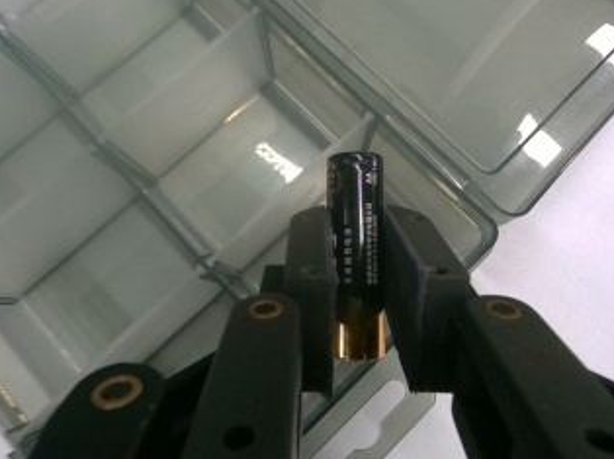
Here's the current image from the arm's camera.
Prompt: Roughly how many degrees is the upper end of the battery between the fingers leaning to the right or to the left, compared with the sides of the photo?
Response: left by 1°

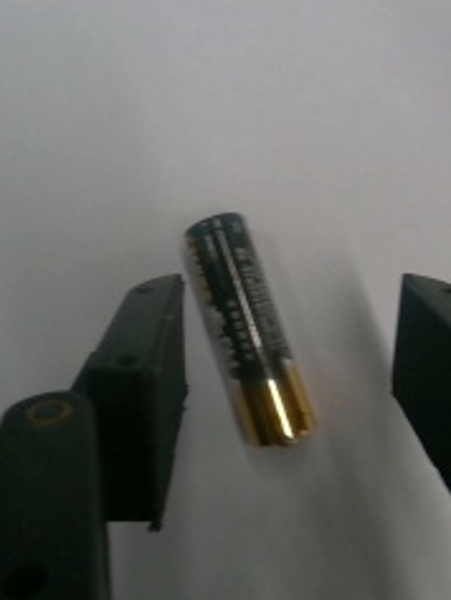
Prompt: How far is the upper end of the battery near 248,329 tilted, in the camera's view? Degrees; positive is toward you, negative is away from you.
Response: -4

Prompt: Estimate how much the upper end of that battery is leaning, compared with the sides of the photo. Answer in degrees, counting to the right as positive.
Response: -20

